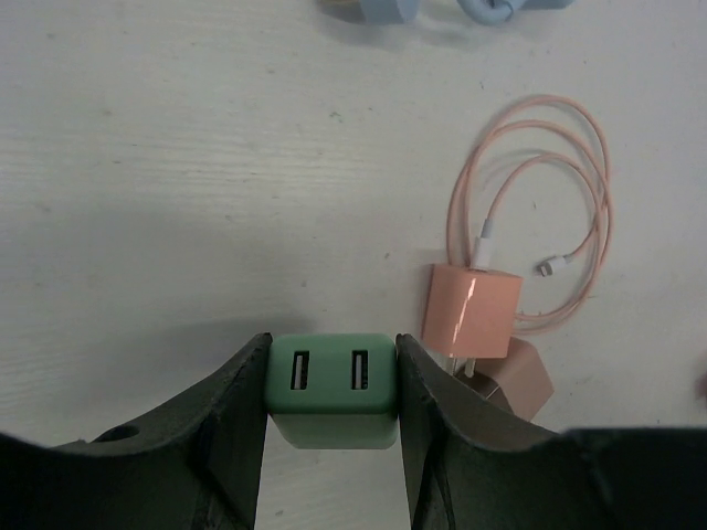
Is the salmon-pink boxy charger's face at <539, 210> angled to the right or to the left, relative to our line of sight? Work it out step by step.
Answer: Normal (right, down, forward): x=0.42, y=0.12, z=-0.90
Result: right
